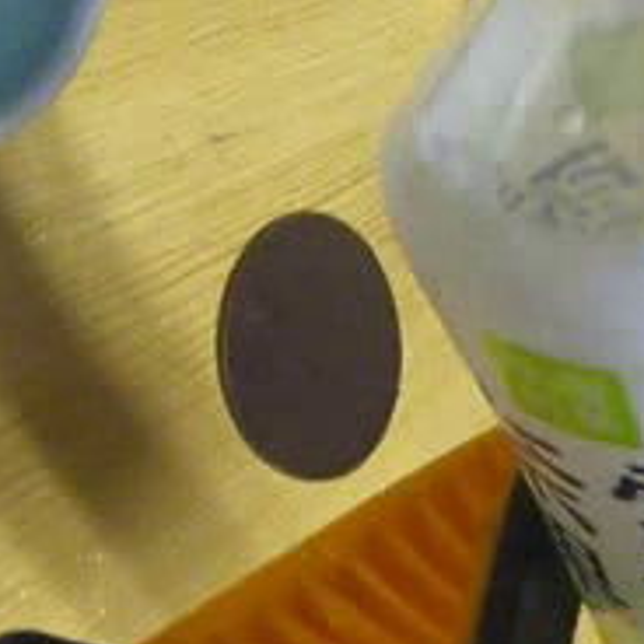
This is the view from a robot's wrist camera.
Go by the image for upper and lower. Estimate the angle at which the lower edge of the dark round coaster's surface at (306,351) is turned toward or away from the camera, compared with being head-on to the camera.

Toward by 2°.

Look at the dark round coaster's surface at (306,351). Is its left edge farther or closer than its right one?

Closer.

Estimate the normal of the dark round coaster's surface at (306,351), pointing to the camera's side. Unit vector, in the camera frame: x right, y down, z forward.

(0.79, -0.04, -0.61)

